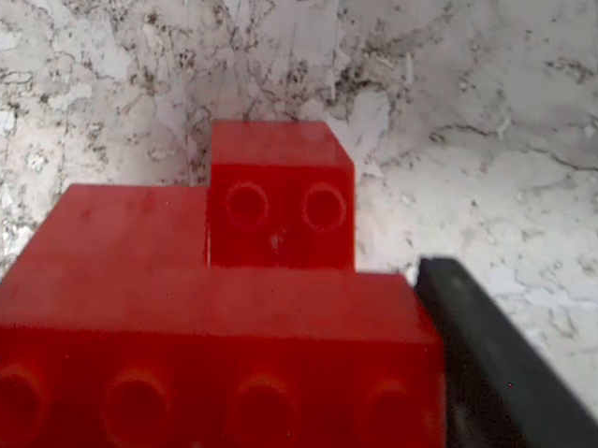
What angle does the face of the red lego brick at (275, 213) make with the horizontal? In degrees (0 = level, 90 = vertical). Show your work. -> Normal (right, down, forward): [0.23, 0.18, -0.96]
Up: [0.11, 0.34, -0.93]
Result: 11°
